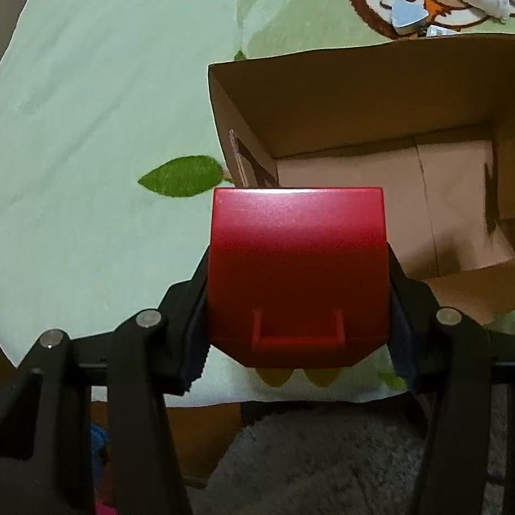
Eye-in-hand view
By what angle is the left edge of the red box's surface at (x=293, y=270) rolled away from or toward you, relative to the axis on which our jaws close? 0 deg
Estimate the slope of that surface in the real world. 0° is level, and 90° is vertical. 6 deg
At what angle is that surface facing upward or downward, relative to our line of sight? 5 deg down
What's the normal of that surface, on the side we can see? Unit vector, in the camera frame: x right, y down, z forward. [-0.11, 0.04, -0.99]
